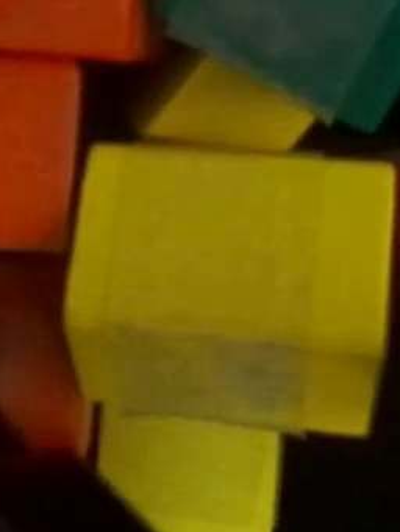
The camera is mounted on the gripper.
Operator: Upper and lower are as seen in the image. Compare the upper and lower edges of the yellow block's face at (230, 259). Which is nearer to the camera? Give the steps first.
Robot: Normal (right, down, forward): x=0.06, y=-0.23, z=-0.97
Result: Lower
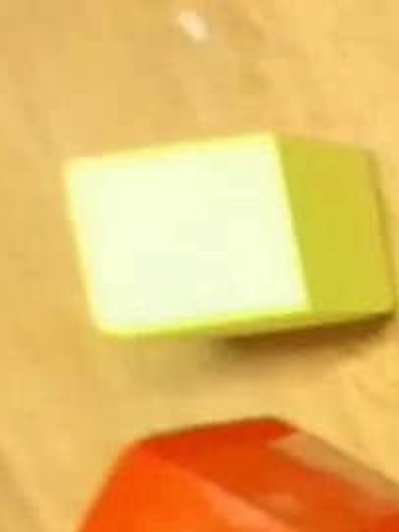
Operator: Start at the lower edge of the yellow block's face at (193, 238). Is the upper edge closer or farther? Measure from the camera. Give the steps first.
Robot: Normal (right, down, forward): x=-0.52, y=-0.13, z=-0.84
Result: Farther
